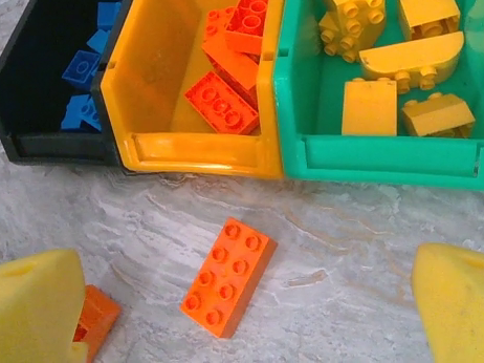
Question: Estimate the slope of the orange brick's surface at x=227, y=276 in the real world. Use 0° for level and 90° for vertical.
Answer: 2 deg

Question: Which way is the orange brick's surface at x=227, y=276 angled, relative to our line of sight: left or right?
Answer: Left

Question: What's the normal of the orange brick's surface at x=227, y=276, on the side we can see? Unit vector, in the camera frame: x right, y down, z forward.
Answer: (-0.30, -0.32, -0.90)

